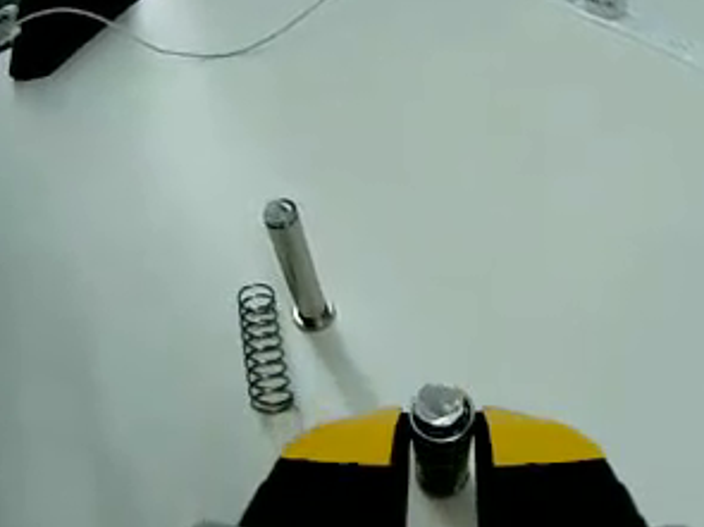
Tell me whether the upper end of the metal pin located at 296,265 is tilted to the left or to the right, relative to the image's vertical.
Left

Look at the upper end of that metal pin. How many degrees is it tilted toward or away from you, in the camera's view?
48 degrees toward

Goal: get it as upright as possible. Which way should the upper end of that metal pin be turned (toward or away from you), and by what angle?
0 degrees

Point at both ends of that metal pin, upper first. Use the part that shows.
276,199 and 319,330

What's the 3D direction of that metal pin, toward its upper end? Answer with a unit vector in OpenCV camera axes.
x=-0.13, y=-0.66, z=-0.74

